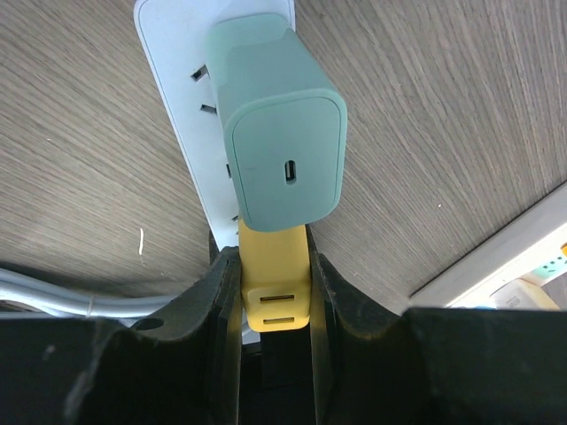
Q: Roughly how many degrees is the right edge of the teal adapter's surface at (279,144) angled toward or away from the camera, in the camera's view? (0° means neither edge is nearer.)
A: away from the camera by 9 degrees
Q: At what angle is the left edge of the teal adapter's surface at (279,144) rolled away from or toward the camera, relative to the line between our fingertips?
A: toward the camera by 8 degrees
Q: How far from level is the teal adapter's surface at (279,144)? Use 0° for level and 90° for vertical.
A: 7 degrees
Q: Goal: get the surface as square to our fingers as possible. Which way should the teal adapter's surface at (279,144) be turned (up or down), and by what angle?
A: turn it down by 11 degrees
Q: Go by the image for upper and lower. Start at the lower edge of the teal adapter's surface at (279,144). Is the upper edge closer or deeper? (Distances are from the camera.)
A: closer
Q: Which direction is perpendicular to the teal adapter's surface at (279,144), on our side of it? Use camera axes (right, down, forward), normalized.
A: [0.15, 0.62, -0.77]
